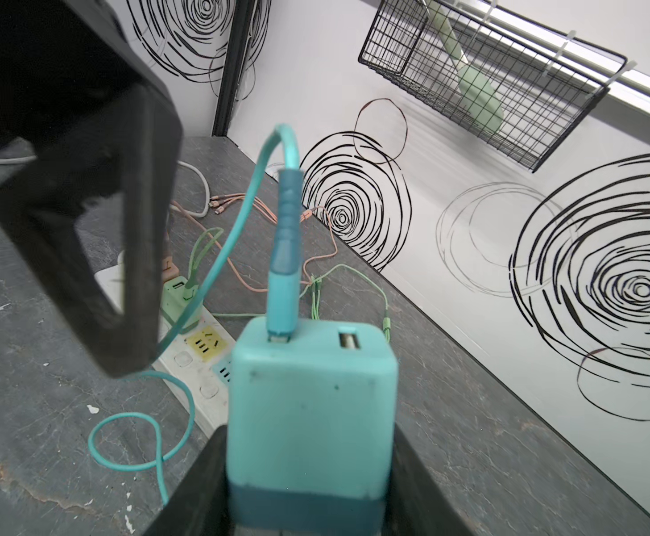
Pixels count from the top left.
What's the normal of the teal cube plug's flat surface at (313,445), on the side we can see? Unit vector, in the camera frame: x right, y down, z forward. [0.04, 0.16, -0.99]
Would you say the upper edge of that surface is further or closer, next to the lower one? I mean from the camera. closer
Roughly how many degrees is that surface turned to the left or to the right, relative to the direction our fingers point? left by 3°
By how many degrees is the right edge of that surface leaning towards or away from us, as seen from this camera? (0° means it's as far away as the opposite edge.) 0°
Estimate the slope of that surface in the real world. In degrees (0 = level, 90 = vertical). 62°
